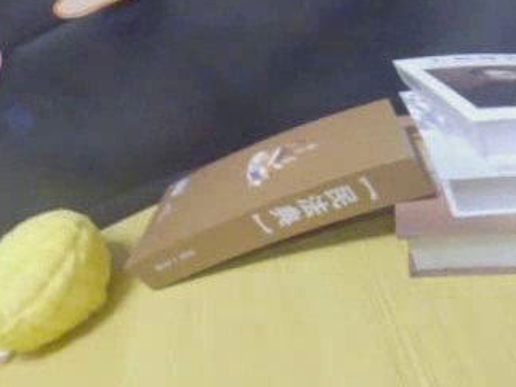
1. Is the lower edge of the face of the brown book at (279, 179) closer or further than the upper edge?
Closer.
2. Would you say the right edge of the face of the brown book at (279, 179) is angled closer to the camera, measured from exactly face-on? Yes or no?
Yes.
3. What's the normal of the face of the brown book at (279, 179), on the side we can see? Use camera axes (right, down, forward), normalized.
[-0.56, -0.75, -0.37]
